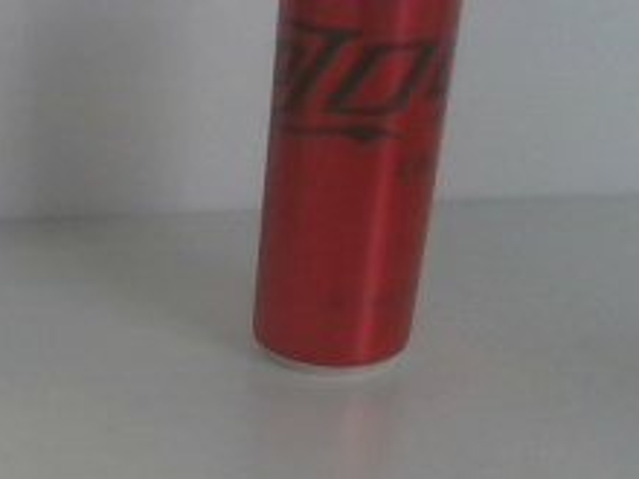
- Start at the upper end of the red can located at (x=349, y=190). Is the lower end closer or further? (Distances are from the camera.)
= Further.
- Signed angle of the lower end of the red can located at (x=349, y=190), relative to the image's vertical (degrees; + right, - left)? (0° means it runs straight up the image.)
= -4
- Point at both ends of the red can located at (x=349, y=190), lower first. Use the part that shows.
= (x=336, y=367) and (x=364, y=0)
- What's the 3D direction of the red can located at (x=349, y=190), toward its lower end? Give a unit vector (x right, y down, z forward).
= x=-0.03, y=0.87, z=0.50
